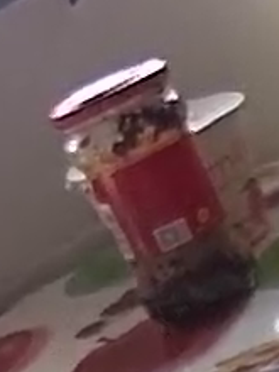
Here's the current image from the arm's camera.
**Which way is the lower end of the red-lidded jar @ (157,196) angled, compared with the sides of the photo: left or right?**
Right

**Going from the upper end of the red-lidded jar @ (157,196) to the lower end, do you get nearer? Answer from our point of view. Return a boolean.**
False

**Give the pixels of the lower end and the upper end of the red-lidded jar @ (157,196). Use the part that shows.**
(213,316) and (102,77)

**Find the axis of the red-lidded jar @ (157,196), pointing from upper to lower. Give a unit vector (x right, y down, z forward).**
(0.42, 0.89, 0.18)

